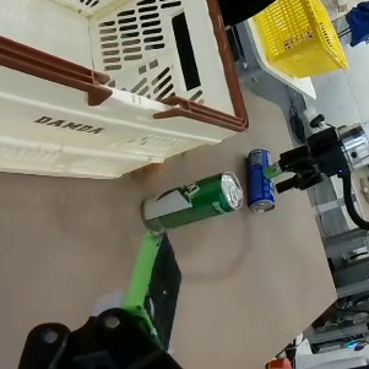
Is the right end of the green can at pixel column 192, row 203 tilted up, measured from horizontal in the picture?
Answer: Yes
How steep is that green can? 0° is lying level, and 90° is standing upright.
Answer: 87°
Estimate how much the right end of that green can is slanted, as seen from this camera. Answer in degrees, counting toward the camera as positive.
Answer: 31
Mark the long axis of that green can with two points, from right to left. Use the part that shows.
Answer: column 241, row 186 and column 143, row 219
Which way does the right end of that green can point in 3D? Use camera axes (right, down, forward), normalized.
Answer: [0.81, -0.30, -0.51]
